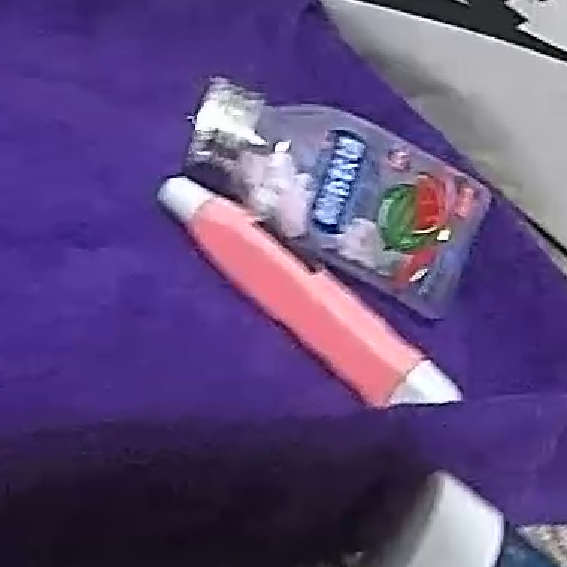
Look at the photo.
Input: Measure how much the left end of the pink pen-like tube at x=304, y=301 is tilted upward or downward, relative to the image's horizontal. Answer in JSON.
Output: {"direction": "up", "degrees": 40}
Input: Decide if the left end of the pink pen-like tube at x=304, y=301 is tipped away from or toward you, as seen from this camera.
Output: away
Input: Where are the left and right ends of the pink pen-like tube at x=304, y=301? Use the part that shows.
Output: x=160, y=190 and x=439, y=421
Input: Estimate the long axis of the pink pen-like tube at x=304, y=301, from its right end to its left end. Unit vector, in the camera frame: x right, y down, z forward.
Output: x=-0.76, y=-0.59, z=0.27
